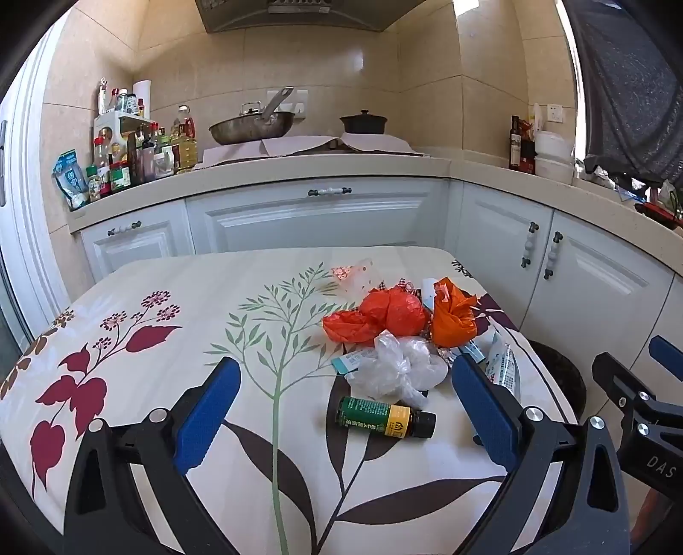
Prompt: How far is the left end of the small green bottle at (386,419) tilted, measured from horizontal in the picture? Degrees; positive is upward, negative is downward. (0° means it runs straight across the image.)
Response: 13

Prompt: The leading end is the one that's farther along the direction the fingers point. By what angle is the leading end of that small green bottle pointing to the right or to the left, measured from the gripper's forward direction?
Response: 74 degrees left

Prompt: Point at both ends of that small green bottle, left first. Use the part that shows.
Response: (338,406) and (434,429)

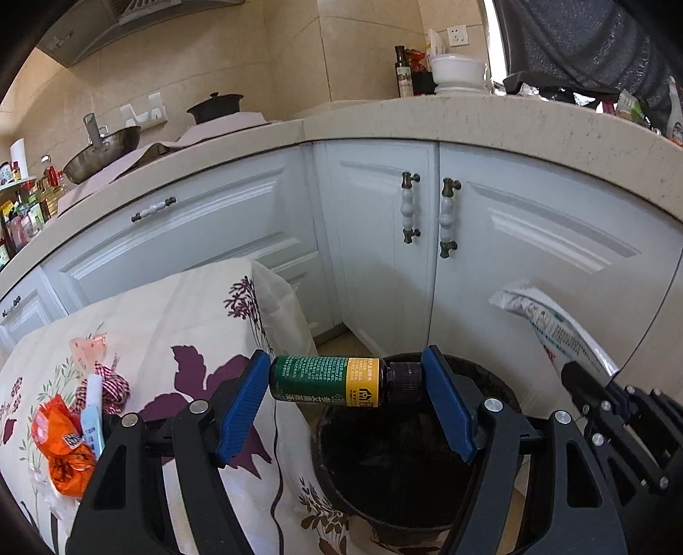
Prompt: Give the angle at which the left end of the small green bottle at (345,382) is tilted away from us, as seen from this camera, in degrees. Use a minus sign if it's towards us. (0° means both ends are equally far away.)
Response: 3

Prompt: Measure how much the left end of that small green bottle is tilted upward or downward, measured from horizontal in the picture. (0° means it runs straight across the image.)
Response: 1 degree up

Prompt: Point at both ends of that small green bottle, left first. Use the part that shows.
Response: (269,378) and (422,381)

